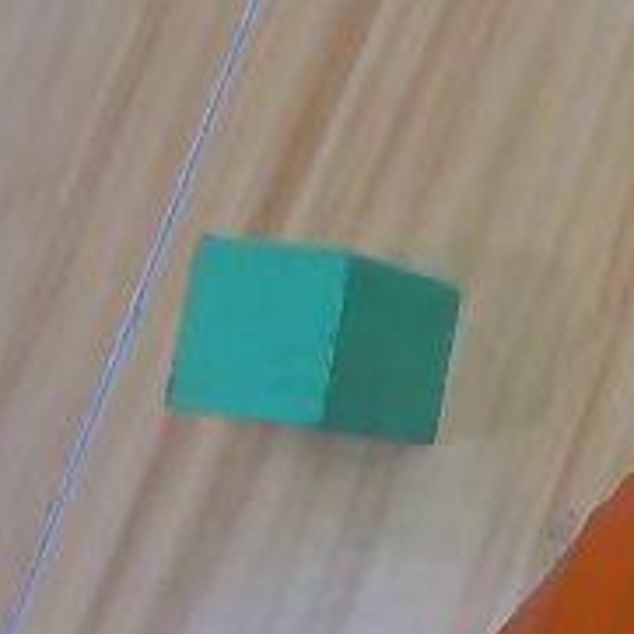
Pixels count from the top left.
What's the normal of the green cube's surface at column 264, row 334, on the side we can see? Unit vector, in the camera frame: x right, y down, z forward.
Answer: (-0.62, -0.15, -0.77)
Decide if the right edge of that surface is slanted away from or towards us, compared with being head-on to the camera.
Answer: Towards us
